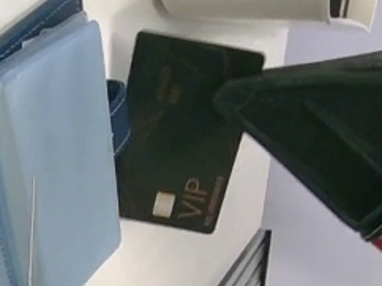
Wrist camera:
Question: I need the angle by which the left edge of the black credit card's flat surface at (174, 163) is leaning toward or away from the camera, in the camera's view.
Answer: 0 degrees

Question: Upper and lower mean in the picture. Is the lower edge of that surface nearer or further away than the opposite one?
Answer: further away

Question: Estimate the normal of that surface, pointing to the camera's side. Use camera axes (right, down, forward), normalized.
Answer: x=0.02, y=0.26, z=-0.97

